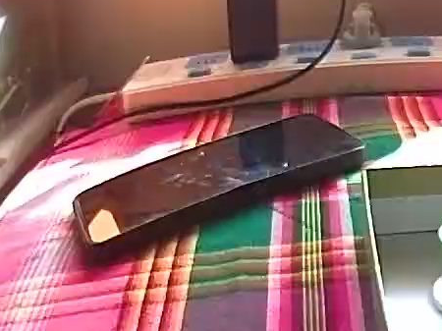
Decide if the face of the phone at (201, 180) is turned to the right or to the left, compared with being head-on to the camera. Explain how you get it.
Normal (right, down, forward): x=-0.17, y=-0.90, z=-0.41
Result: To the left

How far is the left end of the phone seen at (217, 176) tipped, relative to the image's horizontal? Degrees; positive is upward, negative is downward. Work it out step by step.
Ends: left (78, 232); right (360, 132)
Result: -19

